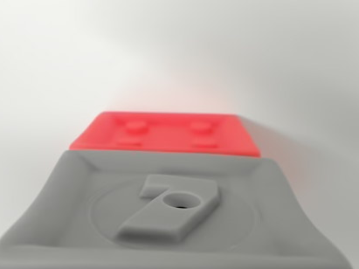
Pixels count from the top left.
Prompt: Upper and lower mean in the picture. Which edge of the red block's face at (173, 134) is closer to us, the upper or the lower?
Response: lower

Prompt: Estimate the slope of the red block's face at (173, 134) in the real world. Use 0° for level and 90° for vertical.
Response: 88 degrees

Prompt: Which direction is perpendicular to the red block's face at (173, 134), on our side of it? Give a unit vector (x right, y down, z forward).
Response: (0.03, -0.96, -0.27)

